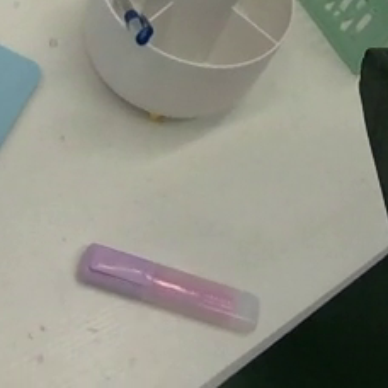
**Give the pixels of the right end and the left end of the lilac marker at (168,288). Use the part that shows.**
(257,316) and (80,259)

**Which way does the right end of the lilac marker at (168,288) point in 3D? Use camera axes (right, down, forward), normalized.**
x=0.93, y=0.30, z=0.21

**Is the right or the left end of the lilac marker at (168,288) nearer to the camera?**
The left end

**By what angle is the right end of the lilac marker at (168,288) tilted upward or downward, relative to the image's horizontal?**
18° downward

